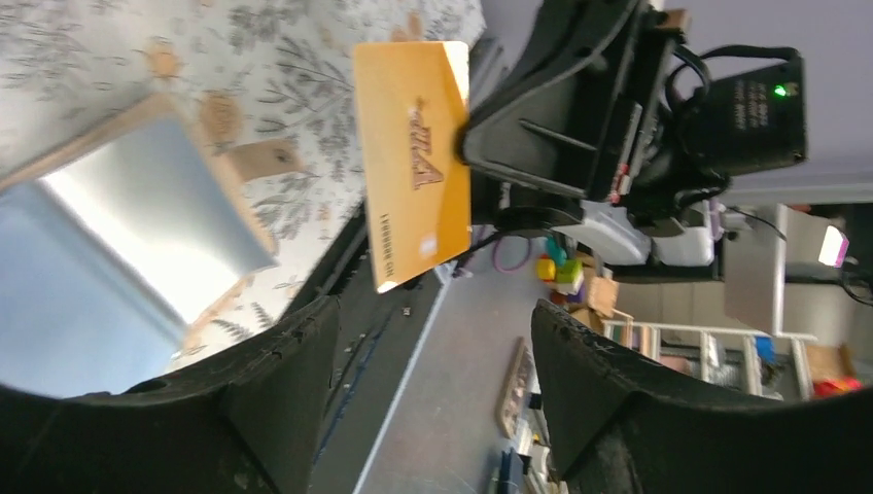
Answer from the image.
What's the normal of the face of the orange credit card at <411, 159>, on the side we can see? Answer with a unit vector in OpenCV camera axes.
[0.73, 0.24, -0.64]
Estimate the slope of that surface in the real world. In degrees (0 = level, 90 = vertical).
21°
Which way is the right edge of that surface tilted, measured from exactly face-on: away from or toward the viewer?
away from the viewer
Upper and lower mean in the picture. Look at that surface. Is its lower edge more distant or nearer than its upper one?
more distant
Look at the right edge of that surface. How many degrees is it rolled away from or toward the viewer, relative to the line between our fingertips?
away from the viewer by 47°
